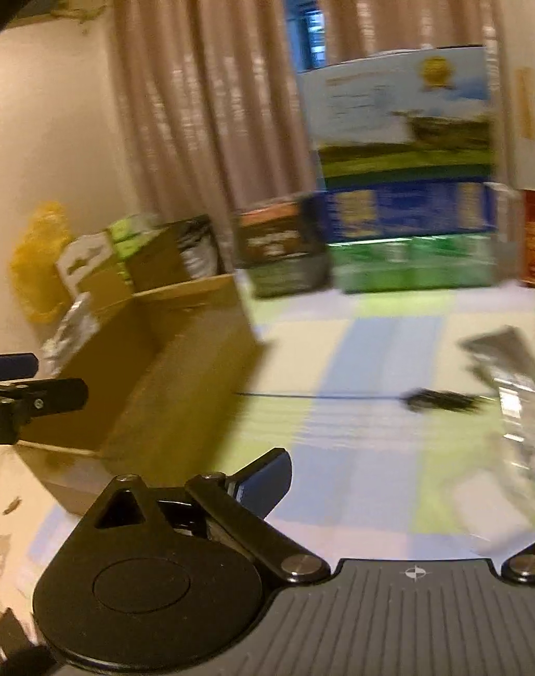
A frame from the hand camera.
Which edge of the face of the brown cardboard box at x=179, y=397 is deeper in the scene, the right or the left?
Right.

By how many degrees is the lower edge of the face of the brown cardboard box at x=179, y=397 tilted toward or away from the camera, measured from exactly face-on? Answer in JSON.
{"direction": "toward", "degrees": 2}

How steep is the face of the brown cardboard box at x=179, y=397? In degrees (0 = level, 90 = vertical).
88 degrees.

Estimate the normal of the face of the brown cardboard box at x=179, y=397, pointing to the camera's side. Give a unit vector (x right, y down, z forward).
(0.90, -0.08, -0.43)

